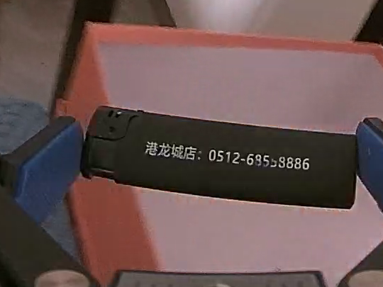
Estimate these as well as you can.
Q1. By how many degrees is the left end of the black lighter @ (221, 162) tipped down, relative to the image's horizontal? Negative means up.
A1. -9

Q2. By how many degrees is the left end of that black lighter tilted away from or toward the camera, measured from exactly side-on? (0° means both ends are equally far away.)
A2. away by 6 degrees

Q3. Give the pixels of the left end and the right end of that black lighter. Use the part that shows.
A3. (86, 136) and (356, 180)

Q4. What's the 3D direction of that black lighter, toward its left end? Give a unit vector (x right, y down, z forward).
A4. (-0.97, -0.17, 0.16)

